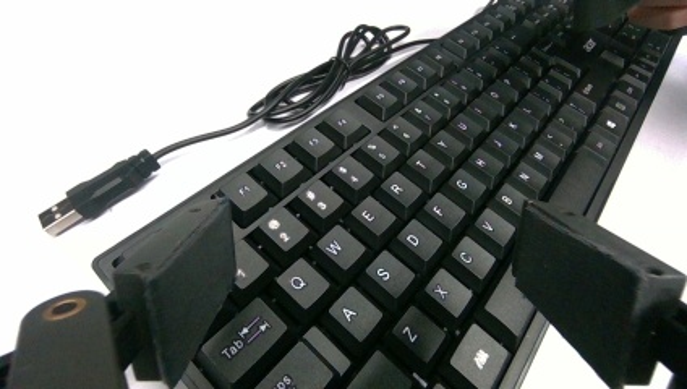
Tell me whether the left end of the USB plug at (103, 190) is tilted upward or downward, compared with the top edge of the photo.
Down.

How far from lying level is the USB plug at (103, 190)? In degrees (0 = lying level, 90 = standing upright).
7°.

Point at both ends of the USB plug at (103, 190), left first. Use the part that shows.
(44, 229) and (154, 157)

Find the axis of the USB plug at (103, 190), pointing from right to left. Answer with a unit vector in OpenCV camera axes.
x=-0.66, y=0.62, z=-0.42

